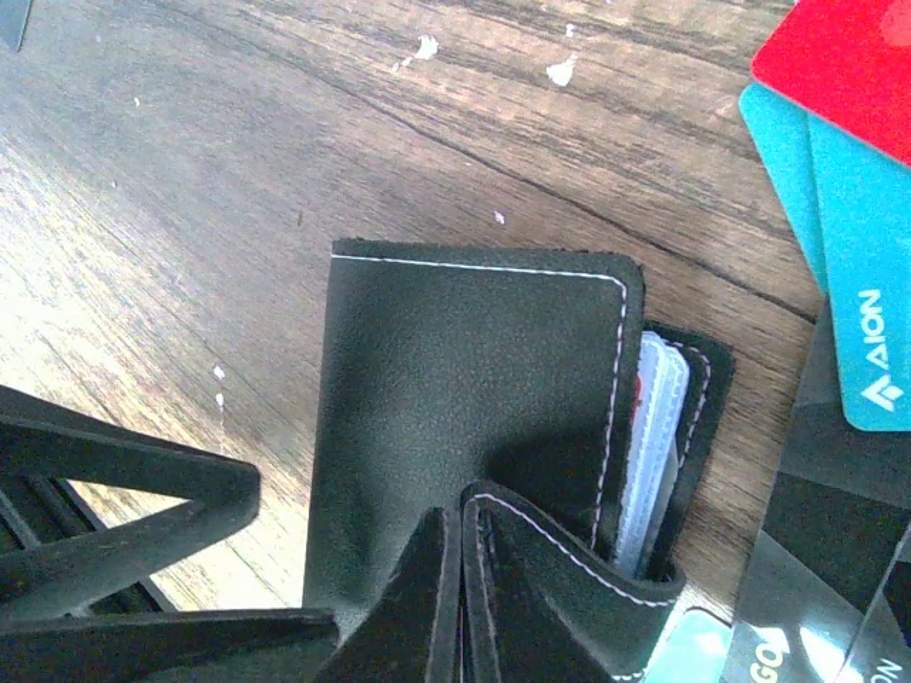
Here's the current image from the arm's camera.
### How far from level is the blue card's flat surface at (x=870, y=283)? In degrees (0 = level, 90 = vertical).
4°.

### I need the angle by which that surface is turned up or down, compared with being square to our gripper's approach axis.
21° up.

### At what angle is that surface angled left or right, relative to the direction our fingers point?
34° left.

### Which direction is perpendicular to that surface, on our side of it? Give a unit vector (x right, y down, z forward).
x=-0.54, y=0.06, z=-0.84

